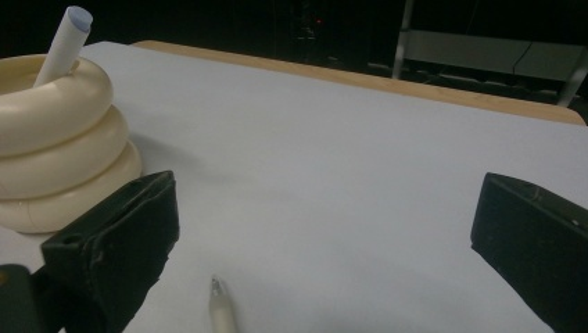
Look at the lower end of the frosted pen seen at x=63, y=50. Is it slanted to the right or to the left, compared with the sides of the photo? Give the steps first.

Ends: lower x=42, y=89; upper x=84, y=10
Result: To the left.

